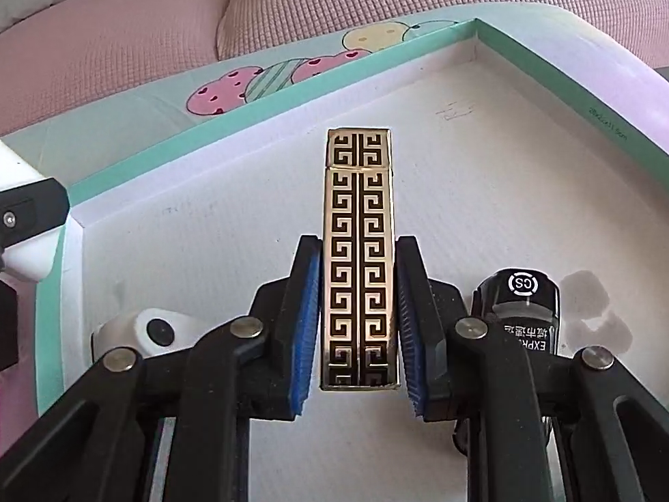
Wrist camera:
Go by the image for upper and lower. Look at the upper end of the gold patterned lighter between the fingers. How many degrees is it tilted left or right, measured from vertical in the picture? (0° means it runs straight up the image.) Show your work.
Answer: Ends: upper (364, 127); lower (356, 391)
Result: 2 degrees right.
